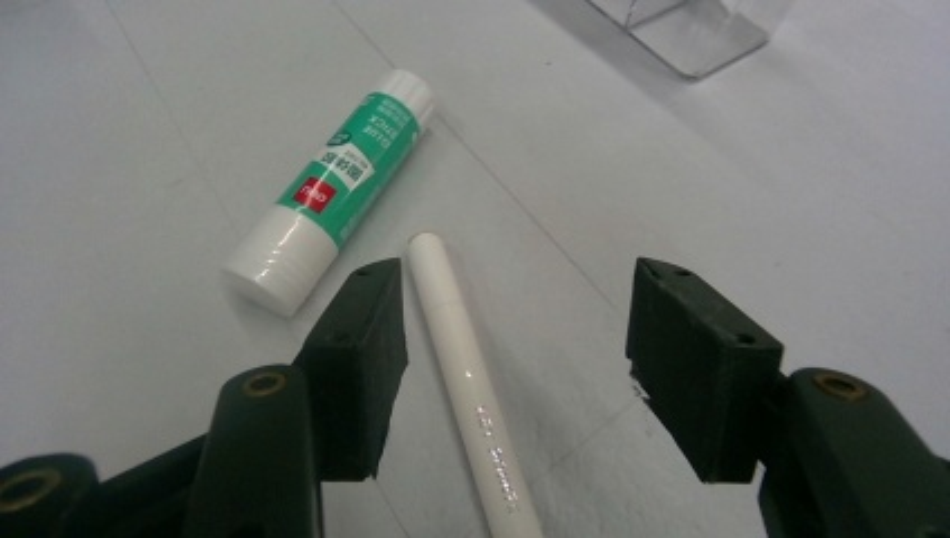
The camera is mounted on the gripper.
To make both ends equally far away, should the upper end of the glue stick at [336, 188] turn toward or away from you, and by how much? turn it toward me by 27°
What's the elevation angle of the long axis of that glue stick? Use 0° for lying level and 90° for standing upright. 1°
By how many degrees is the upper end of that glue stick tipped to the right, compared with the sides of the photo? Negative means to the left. 38
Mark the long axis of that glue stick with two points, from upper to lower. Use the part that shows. [421, 80] and [251, 300]
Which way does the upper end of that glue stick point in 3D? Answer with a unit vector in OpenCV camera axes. [0.43, -0.79, 0.44]
